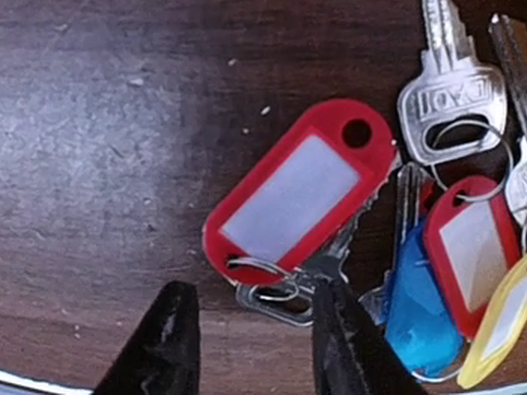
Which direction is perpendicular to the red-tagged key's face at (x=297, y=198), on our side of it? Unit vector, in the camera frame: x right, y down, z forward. [-0.05, 0.43, -0.90]
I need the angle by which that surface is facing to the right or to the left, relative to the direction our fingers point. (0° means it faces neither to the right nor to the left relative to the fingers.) To the left by 4 degrees.
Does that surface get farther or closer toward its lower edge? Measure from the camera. Farther.
